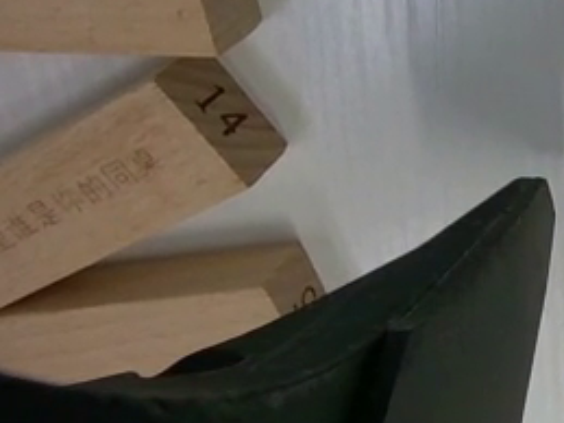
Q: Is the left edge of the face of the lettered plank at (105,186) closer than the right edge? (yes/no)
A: No
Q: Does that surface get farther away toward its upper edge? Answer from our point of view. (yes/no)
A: No
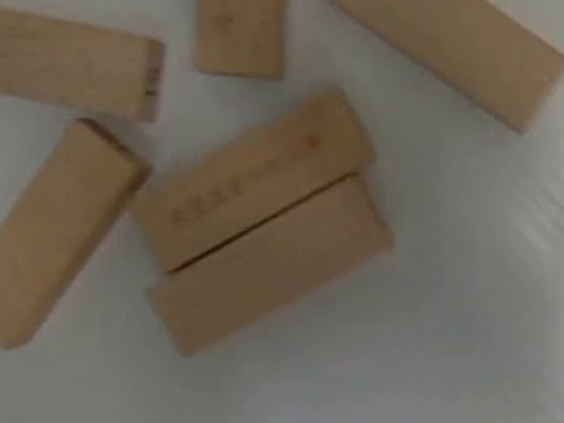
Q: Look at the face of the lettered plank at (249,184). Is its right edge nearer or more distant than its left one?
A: Nearer
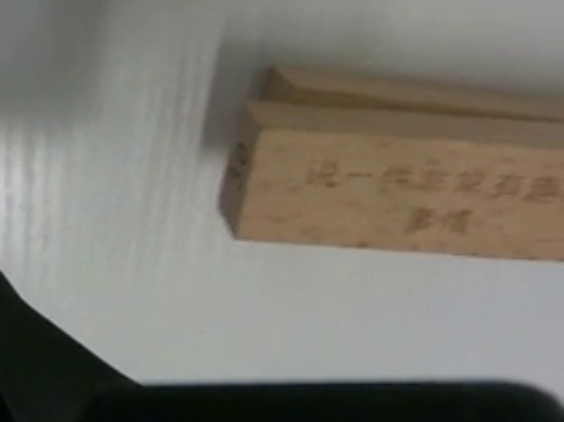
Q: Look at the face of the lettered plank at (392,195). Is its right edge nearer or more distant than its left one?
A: More distant
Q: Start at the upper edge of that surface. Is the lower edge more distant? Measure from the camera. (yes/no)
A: Yes
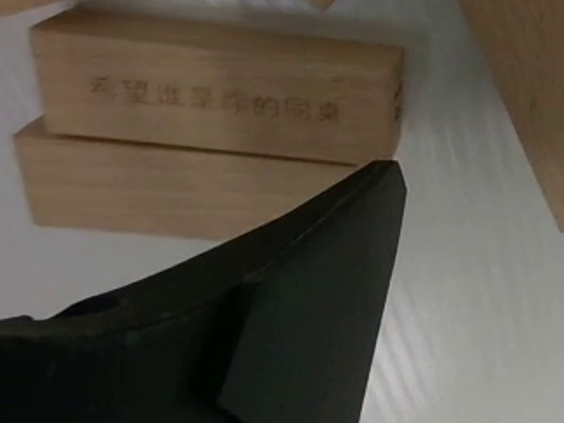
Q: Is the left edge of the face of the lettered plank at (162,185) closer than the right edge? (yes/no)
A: No
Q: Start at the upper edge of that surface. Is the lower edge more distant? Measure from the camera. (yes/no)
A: Yes
